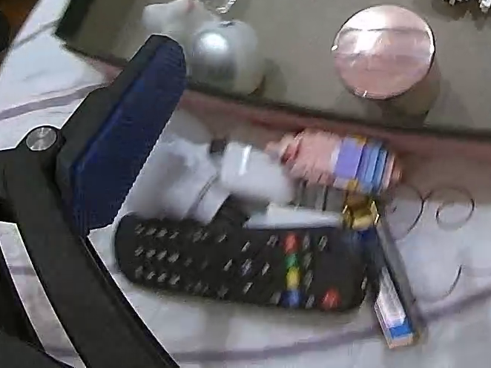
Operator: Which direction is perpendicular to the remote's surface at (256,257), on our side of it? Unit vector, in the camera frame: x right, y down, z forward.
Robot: x=-0.55, y=-0.12, z=-0.83
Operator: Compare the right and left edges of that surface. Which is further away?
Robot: The left edge.
